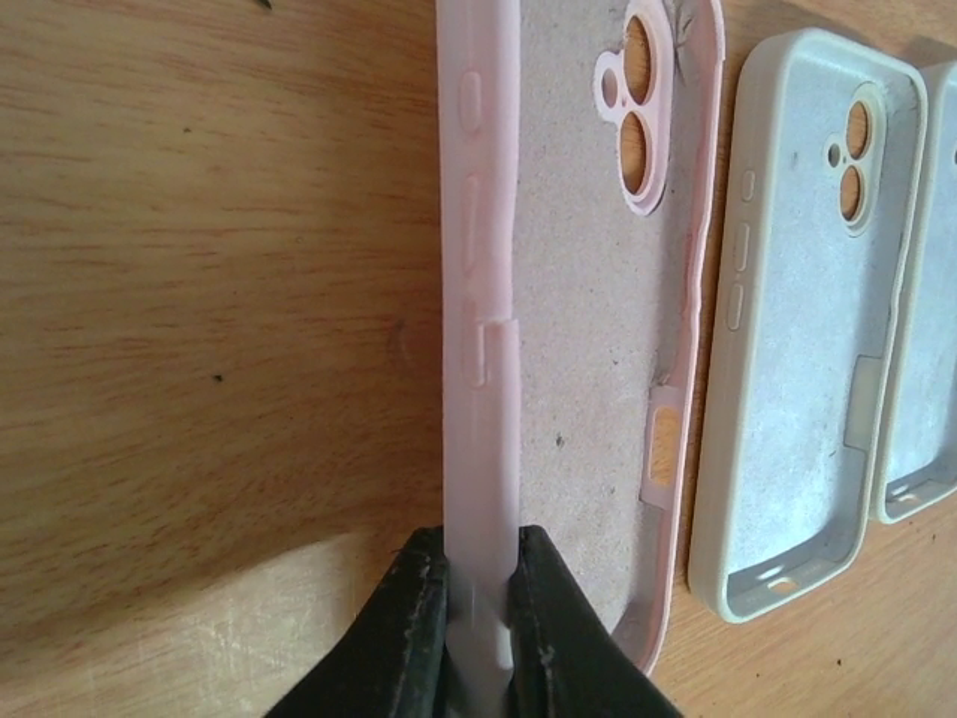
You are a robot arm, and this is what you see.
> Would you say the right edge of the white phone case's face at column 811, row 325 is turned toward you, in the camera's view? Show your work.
Normal (right, down, forward): (0.53, 0.17, -0.83)
Result: Nope.
